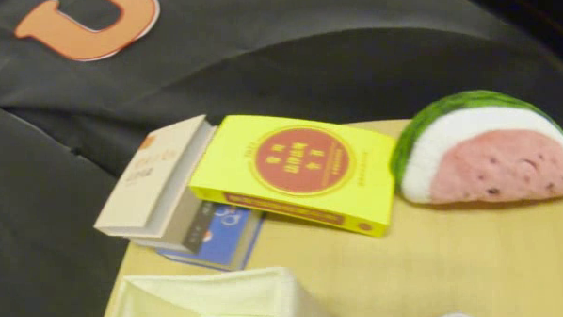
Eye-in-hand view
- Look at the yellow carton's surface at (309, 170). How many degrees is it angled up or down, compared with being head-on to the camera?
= 38° up
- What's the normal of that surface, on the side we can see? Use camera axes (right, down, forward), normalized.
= (-0.13, -0.65, -0.75)
